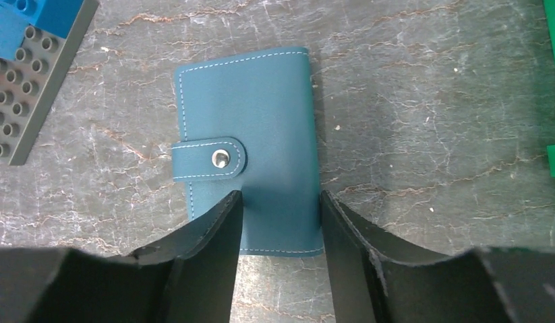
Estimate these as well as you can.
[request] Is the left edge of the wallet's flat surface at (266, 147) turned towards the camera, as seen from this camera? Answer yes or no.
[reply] No
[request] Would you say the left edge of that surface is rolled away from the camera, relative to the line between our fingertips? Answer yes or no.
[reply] Yes
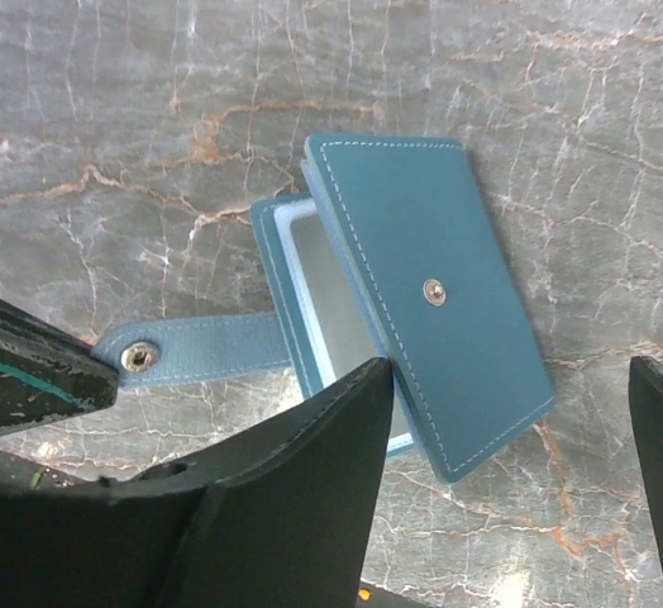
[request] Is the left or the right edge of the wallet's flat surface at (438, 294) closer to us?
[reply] Left
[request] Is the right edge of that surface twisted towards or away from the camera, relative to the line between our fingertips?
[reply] Away
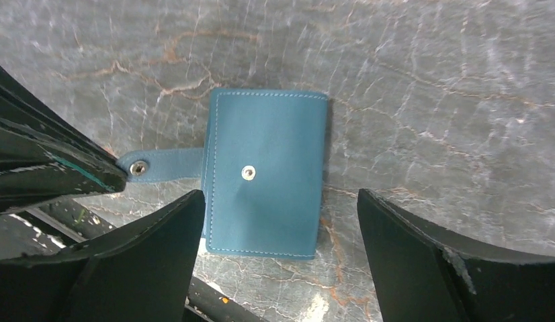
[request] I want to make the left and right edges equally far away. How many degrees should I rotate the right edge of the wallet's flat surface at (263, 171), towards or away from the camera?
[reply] Turn it 6 deg away from the camera
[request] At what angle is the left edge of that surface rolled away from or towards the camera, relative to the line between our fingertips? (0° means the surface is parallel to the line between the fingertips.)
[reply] 1 deg away
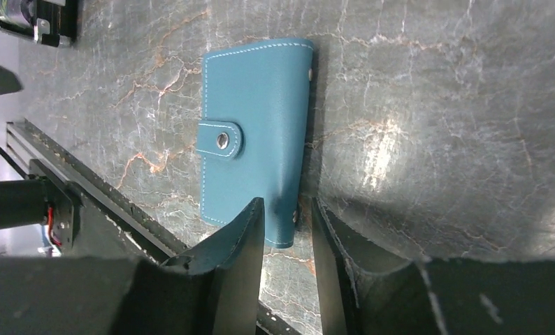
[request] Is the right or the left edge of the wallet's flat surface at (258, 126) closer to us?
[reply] Right
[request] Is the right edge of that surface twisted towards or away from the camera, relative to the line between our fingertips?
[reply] Towards
